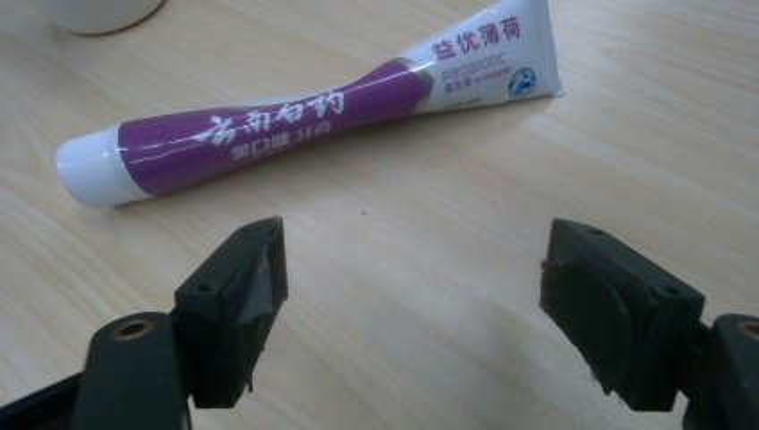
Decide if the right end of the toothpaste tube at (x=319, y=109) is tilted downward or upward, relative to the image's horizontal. upward
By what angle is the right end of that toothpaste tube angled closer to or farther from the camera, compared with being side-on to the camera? farther from the camera by 4°
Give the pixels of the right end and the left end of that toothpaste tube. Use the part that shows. (x=555, y=41) and (x=64, y=185)
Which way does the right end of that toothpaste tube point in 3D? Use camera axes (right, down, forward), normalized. (0.94, -0.31, 0.11)
